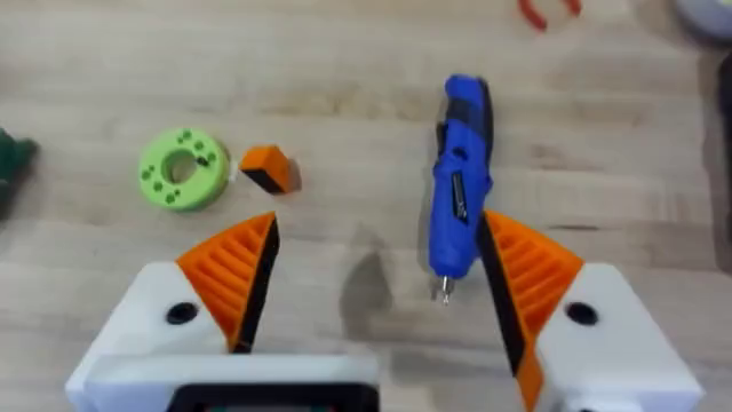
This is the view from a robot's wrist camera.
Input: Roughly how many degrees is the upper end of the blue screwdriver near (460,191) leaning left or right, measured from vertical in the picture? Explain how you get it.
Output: Ends: upper (477,75); lower (443,303)
Result: 8° right
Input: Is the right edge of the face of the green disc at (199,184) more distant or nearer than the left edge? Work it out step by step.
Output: Normal (right, down, forward): (-0.09, -0.25, -0.96)
Result: nearer
